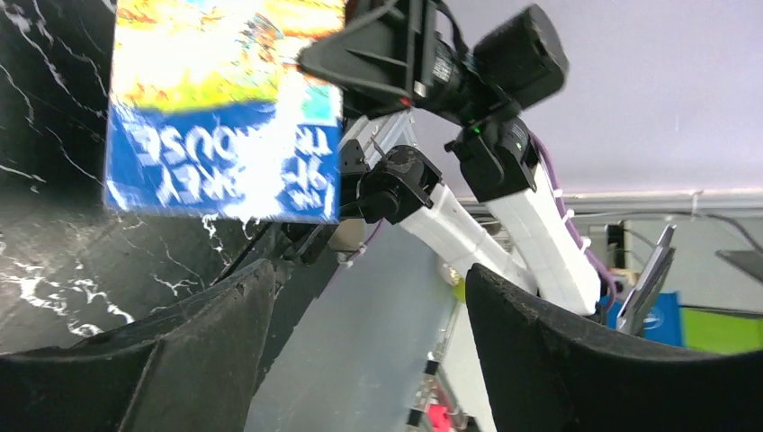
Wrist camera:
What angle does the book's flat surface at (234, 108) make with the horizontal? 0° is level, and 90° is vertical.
28 degrees
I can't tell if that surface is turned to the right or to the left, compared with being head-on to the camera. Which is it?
to the right
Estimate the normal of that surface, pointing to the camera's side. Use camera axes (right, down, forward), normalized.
[0.52, -0.03, -0.86]
